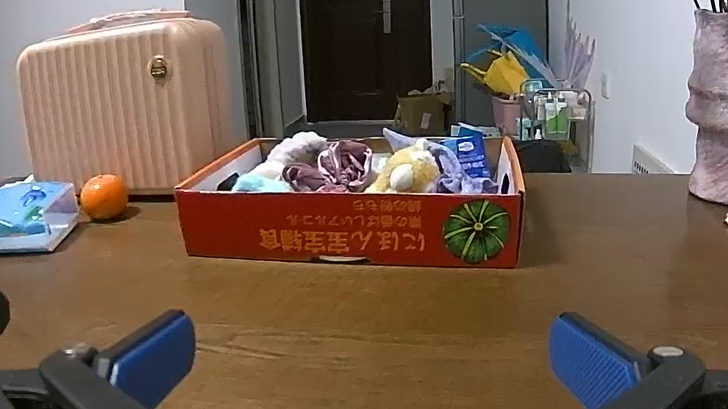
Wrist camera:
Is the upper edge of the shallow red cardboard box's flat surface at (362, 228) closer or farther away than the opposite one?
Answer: closer
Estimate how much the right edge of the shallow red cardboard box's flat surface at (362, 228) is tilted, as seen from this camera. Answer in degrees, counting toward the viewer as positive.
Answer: 12
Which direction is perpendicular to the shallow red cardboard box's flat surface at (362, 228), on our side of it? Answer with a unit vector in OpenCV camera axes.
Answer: [-0.18, 0.39, -0.90]
